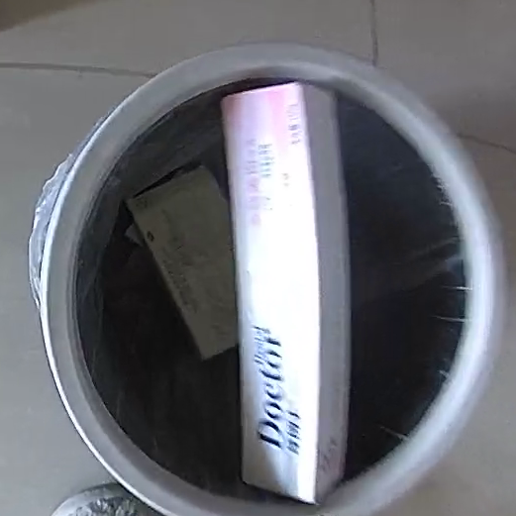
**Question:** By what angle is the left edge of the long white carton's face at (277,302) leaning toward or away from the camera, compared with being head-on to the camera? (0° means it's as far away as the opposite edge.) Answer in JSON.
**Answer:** {"direction": "away", "degrees": 21}

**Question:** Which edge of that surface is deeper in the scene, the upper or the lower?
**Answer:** lower

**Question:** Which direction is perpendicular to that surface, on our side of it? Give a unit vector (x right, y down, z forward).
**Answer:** x=-0.39, y=0.08, z=-0.92

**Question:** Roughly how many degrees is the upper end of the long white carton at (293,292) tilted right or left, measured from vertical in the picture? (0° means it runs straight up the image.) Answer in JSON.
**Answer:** {"direction": "left", "degrees": 3}

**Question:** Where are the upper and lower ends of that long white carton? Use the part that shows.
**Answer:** (273,84) and (292,502)

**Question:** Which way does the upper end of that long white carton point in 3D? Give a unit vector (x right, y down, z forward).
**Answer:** x=-0.06, y=-1.00, z=-0.06

